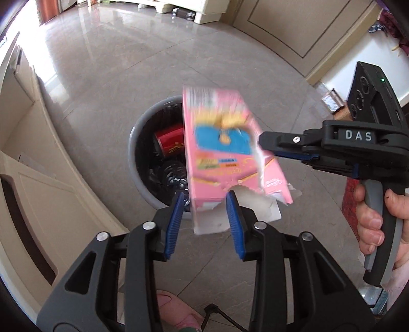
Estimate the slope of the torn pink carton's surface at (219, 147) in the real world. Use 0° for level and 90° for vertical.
8°
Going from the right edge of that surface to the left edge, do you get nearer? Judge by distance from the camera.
yes
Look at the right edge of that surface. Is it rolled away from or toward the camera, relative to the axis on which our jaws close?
away
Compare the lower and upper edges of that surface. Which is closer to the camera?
lower
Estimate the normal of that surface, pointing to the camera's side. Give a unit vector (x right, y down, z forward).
x=0.17, y=-0.41, z=-0.90
